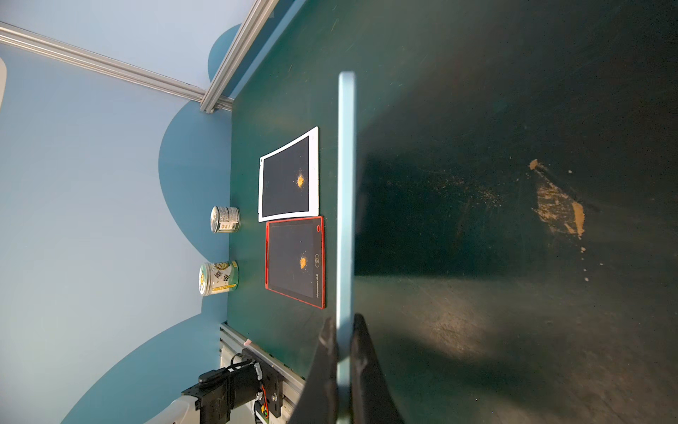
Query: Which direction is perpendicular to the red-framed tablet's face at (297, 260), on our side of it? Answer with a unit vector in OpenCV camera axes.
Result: [-0.75, -0.06, -0.66]
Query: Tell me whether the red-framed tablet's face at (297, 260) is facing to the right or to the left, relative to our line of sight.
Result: to the left
